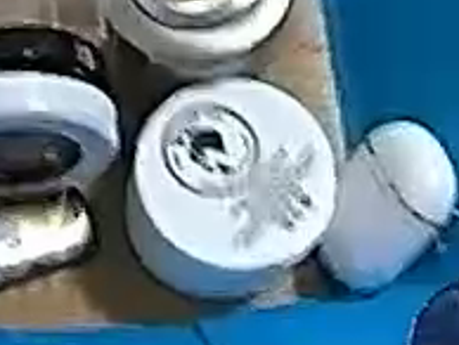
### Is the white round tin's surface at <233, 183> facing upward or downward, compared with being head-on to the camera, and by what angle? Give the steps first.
Normal (right, down, forward): x=0.17, y=-0.34, z=-0.93
Result: Up by 20 deg.

